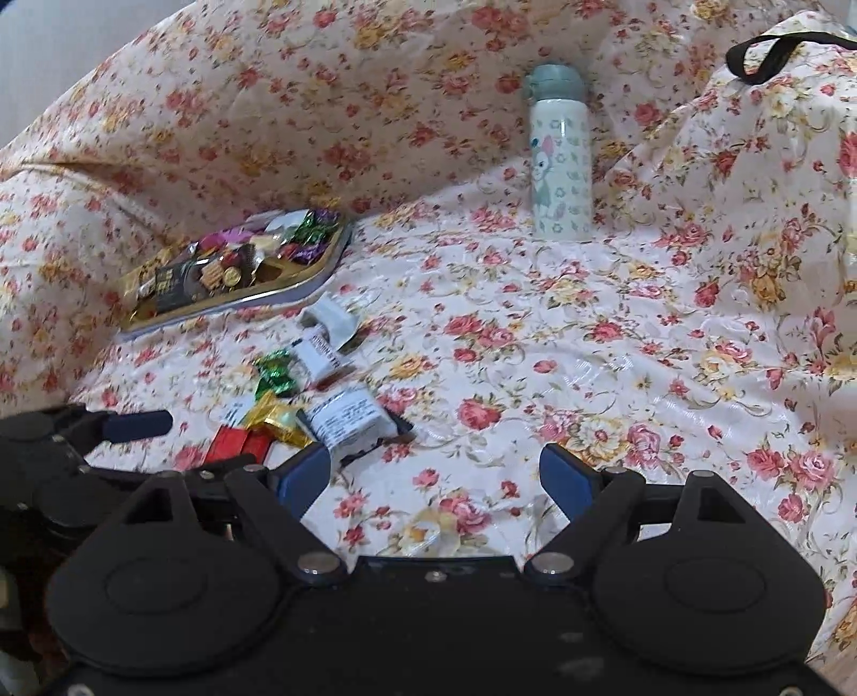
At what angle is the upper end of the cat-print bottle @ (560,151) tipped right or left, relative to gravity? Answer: 1 degree right
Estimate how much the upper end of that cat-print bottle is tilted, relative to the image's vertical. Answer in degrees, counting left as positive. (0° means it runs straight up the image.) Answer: 3
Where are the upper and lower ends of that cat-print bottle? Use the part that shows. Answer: (554,64) and (562,239)
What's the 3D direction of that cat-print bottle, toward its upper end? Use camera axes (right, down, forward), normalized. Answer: x=-0.06, y=-0.94, z=-0.34
